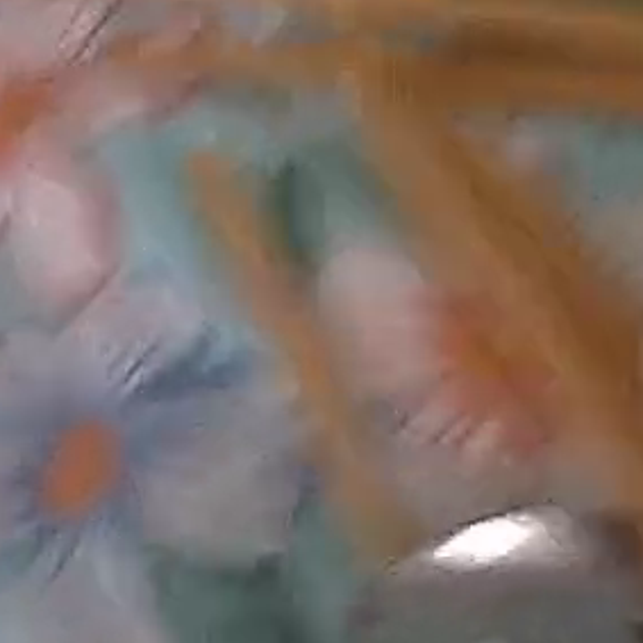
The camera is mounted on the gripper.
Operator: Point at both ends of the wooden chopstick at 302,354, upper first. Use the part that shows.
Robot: 204,148 and 398,561
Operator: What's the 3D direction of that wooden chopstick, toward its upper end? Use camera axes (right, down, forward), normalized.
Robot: [-0.35, -0.70, 0.63]
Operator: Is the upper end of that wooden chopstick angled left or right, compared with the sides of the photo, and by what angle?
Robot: Left by 25°.
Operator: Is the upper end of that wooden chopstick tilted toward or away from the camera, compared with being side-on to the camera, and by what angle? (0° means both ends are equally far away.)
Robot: Away by 39°.
